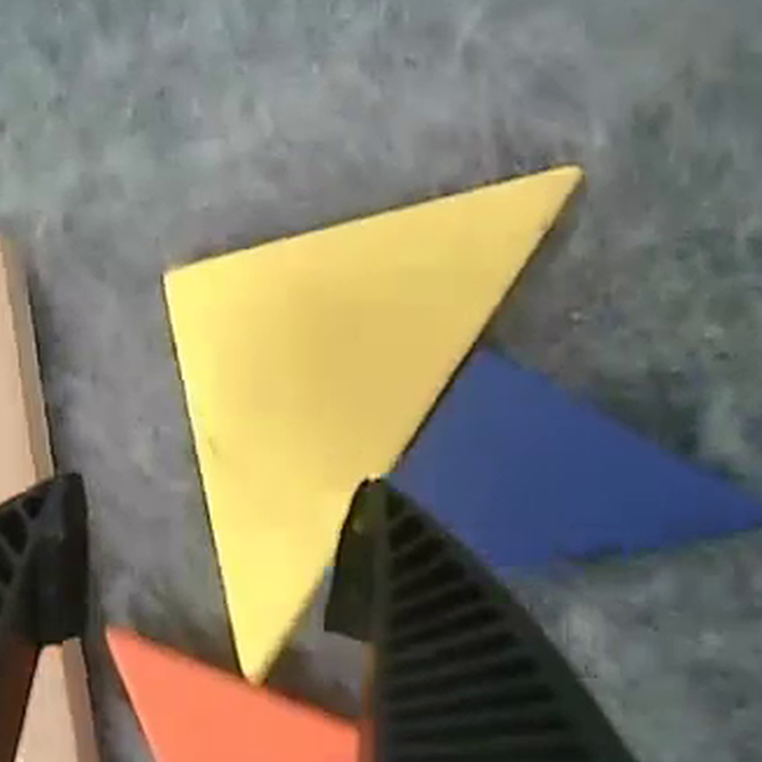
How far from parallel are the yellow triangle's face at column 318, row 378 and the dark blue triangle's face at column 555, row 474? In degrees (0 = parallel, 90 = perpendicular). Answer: 3 degrees
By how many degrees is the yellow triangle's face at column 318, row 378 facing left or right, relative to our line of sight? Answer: left by 8 degrees
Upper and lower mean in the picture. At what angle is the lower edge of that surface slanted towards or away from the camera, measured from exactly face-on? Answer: towards by 6 degrees
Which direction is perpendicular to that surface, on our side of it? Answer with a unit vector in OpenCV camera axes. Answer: [-0.08, -0.10, -0.99]
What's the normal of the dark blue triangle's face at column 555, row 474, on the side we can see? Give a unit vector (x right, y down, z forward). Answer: [-0.13, -0.14, -0.98]
